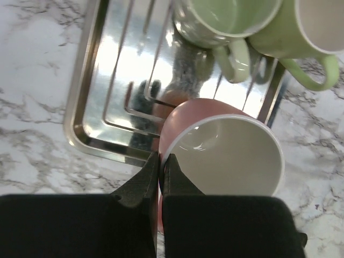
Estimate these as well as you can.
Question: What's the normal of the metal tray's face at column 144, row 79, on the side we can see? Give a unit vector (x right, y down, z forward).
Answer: (0.11, 0.20, -0.97)

